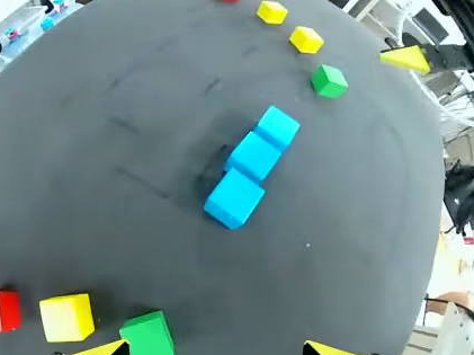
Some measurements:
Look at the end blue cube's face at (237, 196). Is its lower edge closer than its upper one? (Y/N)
Y
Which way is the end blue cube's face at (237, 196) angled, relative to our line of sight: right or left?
right
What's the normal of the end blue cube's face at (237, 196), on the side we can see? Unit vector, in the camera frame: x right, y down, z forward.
[0.25, -0.37, -0.89]
